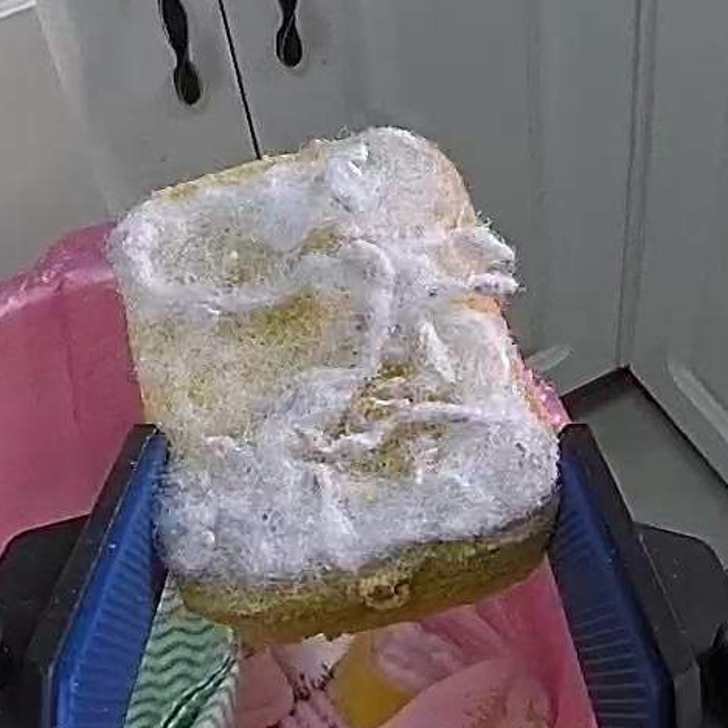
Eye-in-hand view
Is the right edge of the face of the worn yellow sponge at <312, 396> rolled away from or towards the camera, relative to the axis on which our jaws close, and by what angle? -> towards the camera by 8 degrees
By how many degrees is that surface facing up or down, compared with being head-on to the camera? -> up by 20 degrees
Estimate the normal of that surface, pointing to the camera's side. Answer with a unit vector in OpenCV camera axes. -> [-0.13, -0.37, -0.92]
